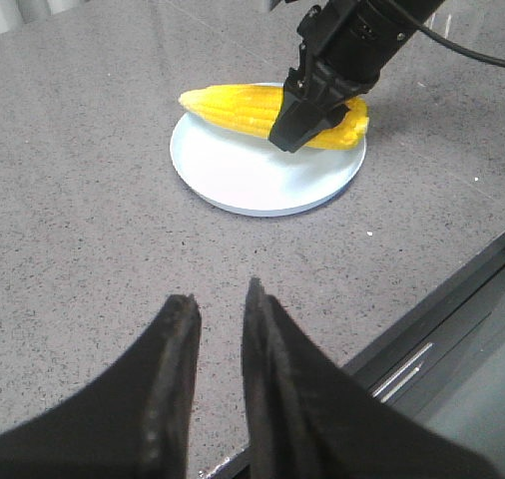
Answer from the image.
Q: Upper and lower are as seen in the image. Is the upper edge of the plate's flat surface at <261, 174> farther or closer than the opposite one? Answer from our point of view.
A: Farther.
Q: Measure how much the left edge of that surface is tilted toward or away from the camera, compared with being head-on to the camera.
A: 0 degrees.
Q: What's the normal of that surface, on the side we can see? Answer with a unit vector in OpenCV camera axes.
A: [-0.01, -0.64, -0.77]
